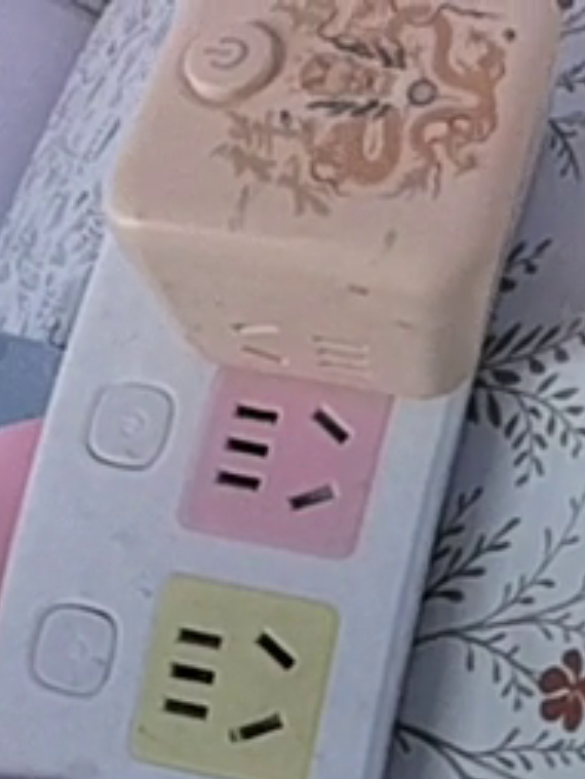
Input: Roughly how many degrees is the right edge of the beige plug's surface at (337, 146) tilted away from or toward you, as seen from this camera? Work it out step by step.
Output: Normal (right, down, forward): x=-0.16, y=-0.22, z=-0.96
Result: 7° toward me
